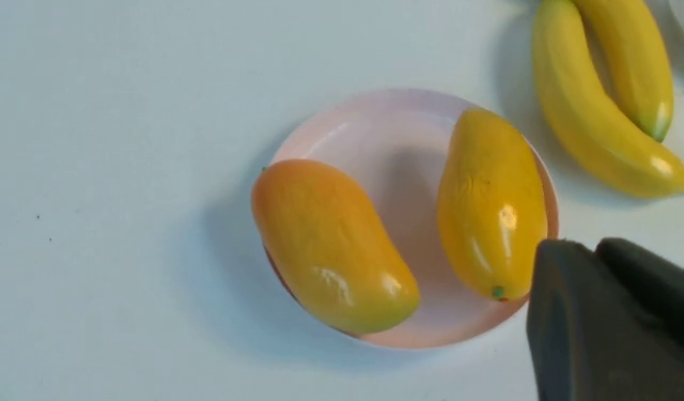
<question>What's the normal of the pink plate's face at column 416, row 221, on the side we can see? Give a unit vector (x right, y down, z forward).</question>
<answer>[-0.04, -0.51, -0.86]</answer>
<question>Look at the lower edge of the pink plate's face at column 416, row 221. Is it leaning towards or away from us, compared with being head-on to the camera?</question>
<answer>Towards us</answer>
